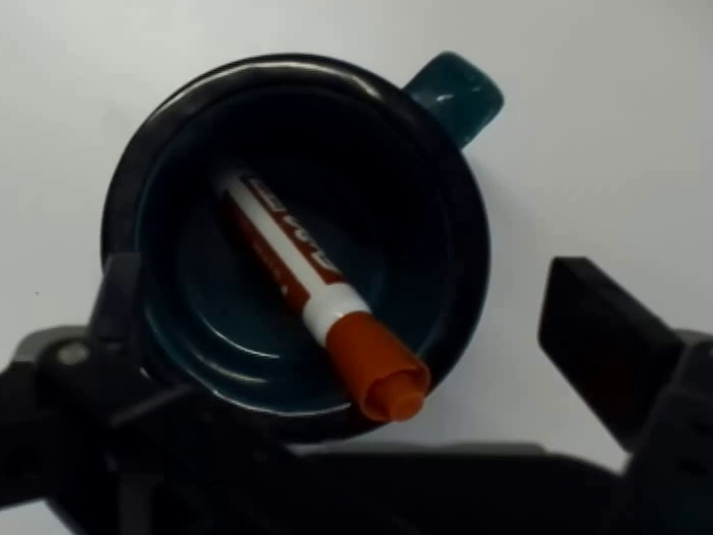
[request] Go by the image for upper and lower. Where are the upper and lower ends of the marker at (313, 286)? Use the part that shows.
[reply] (220, 166) and (413, 416)
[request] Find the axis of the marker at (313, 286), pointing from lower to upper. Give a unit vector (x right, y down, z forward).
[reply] x=-0.49, y=-0.57, z=0.66
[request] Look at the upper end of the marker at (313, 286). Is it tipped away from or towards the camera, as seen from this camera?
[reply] Away
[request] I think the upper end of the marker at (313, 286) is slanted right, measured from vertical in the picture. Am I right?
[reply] No
